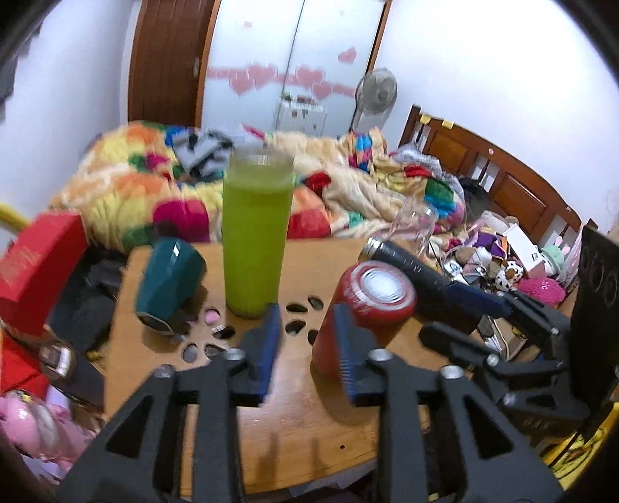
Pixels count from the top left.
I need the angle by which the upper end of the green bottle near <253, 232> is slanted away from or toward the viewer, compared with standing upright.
Away by 3 degrees.
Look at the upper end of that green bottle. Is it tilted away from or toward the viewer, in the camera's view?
Toward.
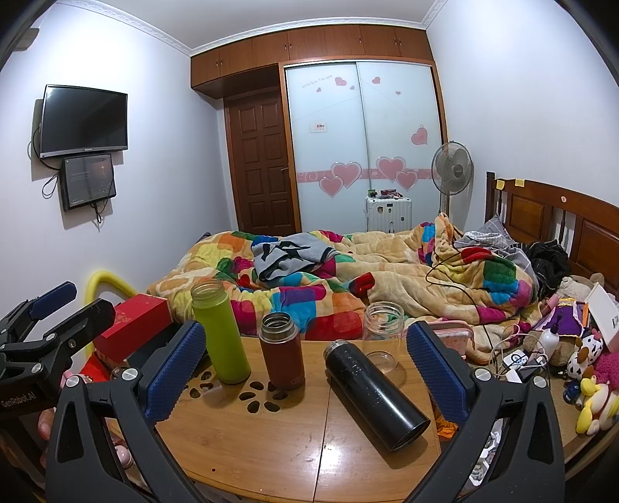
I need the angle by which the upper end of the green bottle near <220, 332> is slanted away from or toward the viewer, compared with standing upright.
Away by 1 degree.
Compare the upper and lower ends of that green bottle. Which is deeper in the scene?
Lower.
